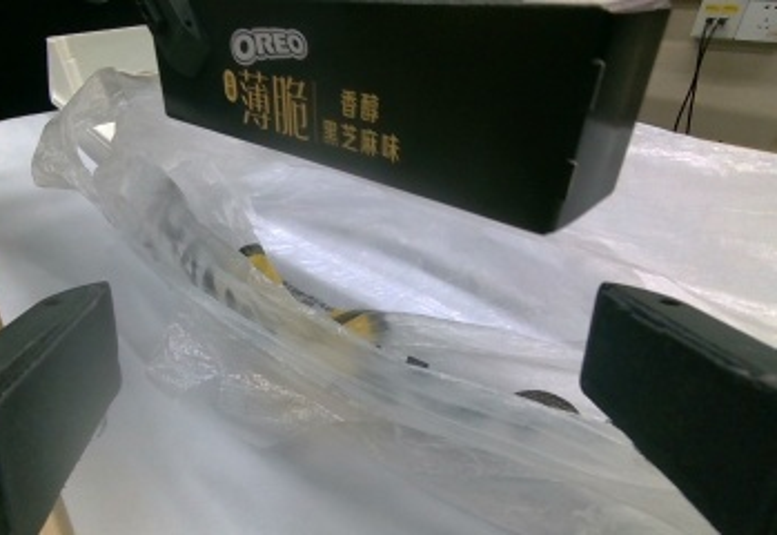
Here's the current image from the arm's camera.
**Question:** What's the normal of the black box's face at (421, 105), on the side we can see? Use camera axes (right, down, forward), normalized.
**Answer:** [-0.52, 0.38, -0.76]

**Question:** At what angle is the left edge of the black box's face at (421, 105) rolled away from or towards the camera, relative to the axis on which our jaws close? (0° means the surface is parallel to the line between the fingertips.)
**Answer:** away from the camera by 40 deg

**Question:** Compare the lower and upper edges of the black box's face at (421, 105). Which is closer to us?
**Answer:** the upper edge

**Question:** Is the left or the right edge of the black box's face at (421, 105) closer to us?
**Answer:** the right edge

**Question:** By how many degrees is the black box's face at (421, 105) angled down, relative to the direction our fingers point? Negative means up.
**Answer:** 12

